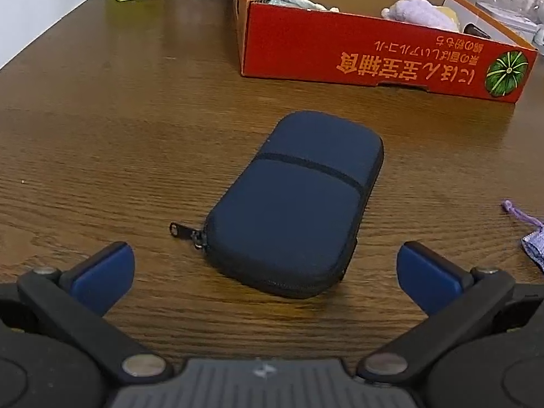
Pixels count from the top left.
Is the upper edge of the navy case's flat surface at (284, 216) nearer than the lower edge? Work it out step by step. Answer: Normal (right, down, forward): [0.00, -0.70, -0.72]
Result: No.
